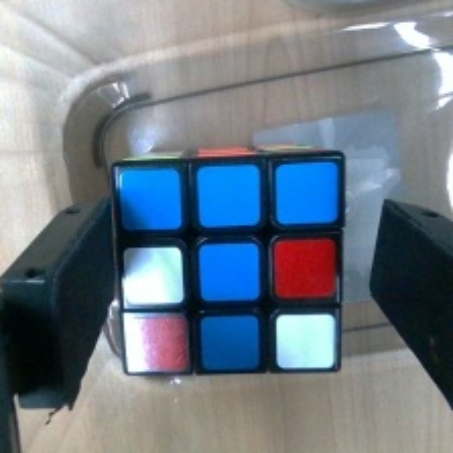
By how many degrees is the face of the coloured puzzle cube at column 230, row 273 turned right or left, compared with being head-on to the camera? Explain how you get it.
Normal (right, down, forward): (-0.01, 0.18, -0.98)
Result: 0°

